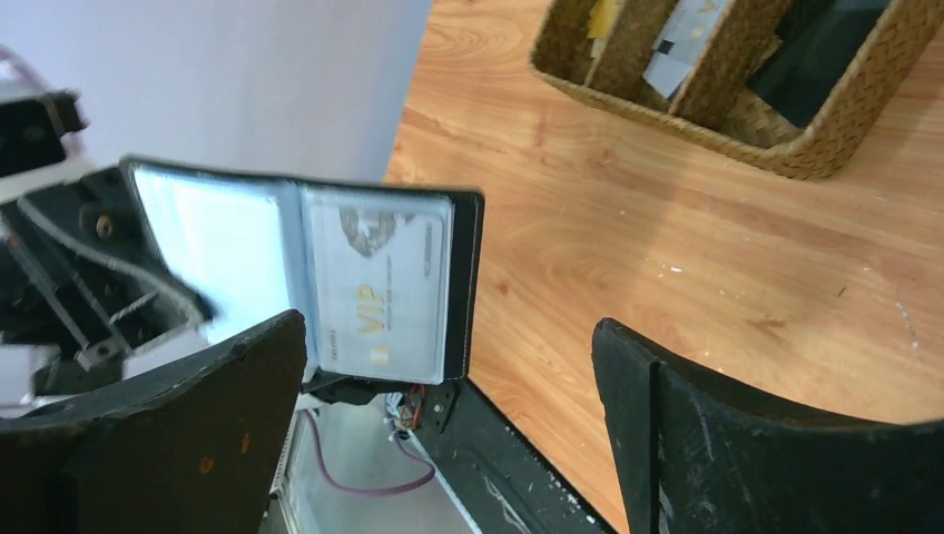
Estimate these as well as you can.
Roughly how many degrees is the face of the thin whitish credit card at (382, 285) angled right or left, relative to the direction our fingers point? 0 degrees
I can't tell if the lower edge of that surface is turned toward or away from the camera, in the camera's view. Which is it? Away
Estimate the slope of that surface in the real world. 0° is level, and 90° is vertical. 60 degrees
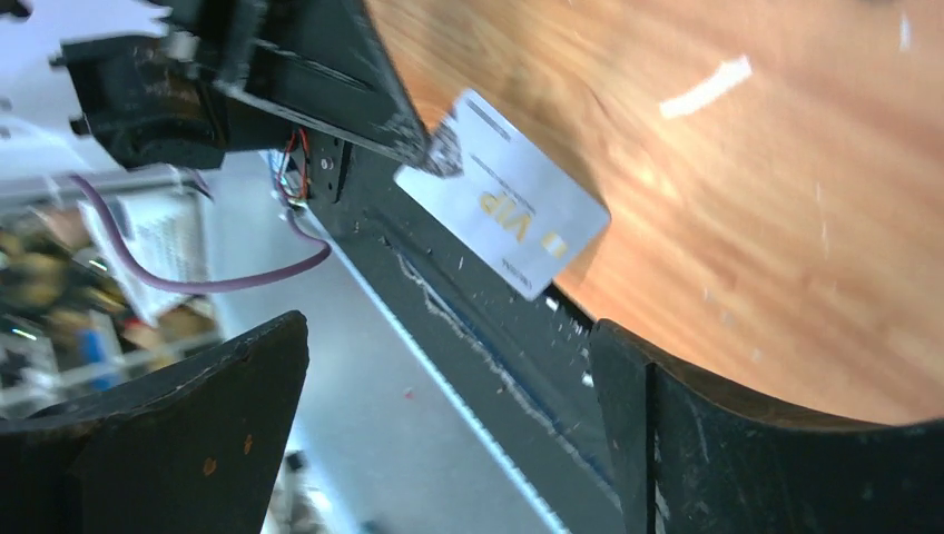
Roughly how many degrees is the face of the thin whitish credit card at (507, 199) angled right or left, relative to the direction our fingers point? 4 degrees left
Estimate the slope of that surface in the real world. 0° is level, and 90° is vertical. 44 degrees
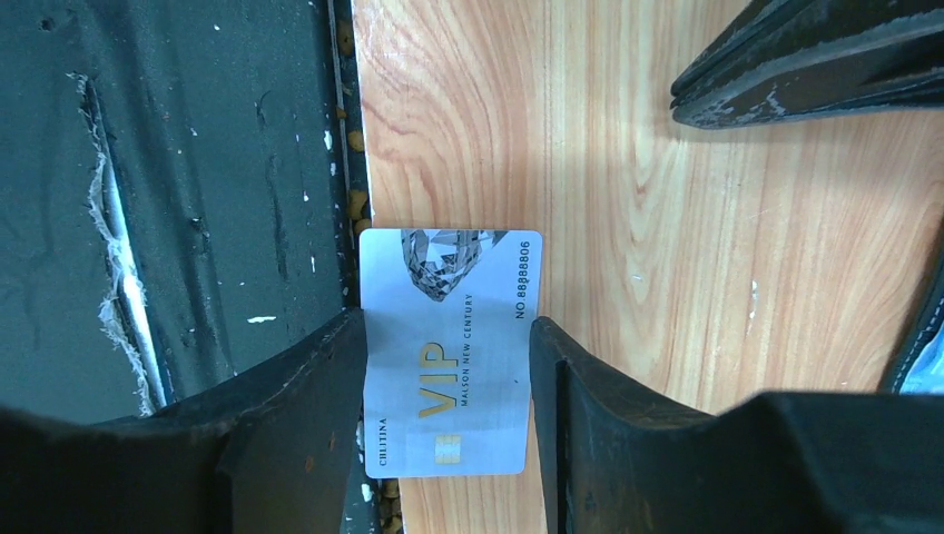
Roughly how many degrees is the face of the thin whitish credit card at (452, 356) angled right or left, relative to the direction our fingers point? 8 degrees right
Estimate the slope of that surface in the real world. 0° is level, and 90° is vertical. 5 degrees
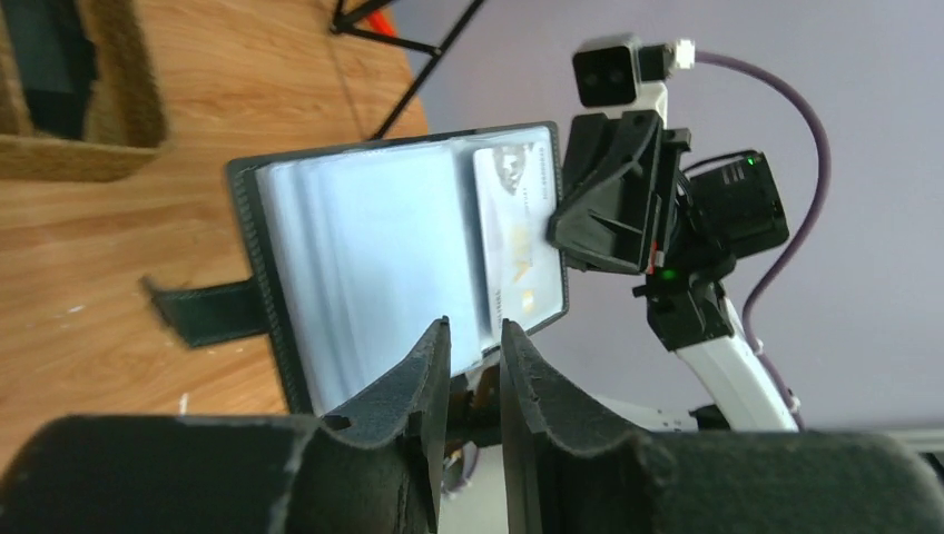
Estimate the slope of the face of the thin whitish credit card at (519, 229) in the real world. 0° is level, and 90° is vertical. 30 degrees
